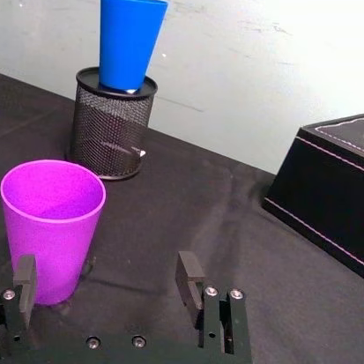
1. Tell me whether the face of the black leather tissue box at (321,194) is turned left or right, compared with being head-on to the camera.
Left.
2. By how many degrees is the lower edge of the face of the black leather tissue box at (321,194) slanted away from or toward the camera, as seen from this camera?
Away by 16 deg.
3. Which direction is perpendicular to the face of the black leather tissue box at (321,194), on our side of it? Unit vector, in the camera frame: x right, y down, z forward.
(-0.72, 0.22, -0.66)
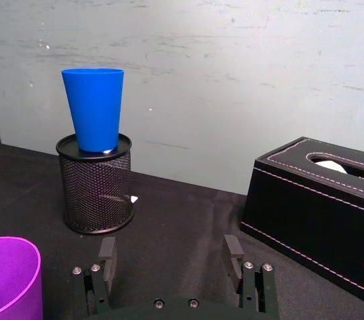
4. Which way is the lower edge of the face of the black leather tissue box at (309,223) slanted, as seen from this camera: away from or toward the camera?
Away.
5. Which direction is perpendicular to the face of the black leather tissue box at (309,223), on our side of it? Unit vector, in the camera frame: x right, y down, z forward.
(-0.69, 0.28, -0.67)
